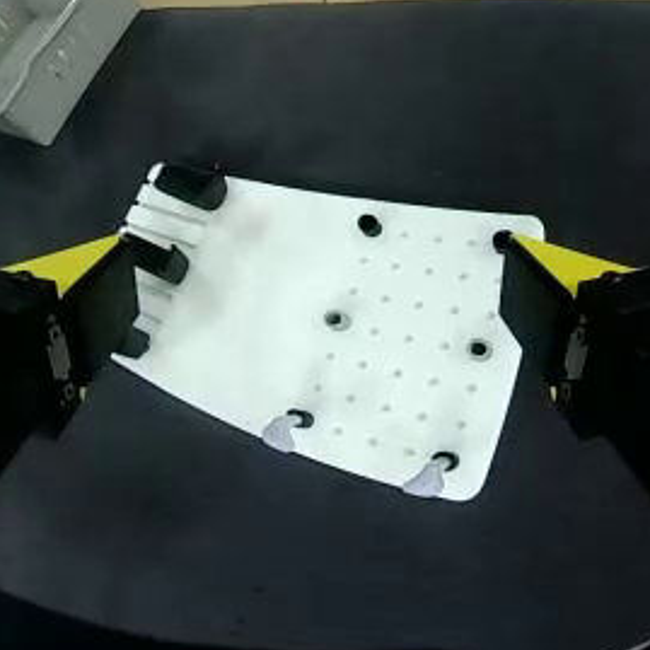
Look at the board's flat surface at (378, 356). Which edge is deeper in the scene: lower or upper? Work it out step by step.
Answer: Normal (right, down, forward): x=-0.39, y=-0.23, z=-0.89
Result: The upper edge
